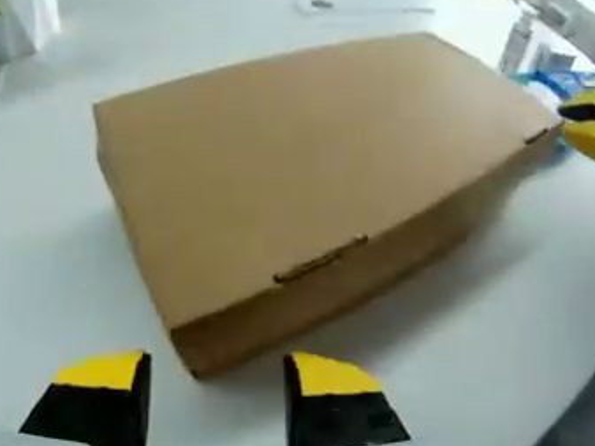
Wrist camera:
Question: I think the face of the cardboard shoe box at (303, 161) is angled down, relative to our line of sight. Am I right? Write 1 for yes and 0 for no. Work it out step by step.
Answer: Normal (right, down, forward): x=0.11, y=-0.57, z=-0.81
Result: 0

